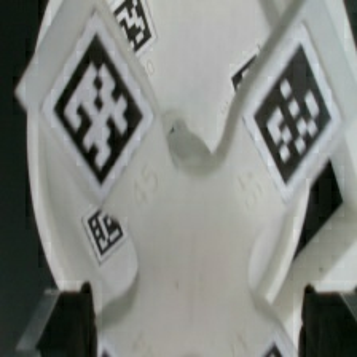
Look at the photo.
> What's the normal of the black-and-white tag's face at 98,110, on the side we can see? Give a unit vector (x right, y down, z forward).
x=0.03, y=0.22, z=-0.98
